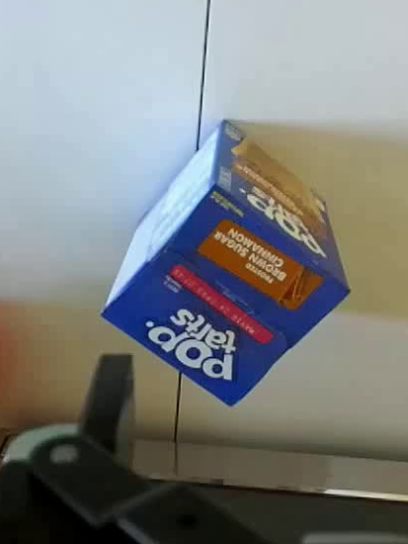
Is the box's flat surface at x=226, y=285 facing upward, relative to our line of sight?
No.
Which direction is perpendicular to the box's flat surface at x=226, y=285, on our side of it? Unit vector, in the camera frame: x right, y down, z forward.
(-0.03, 0.32, -0.95)
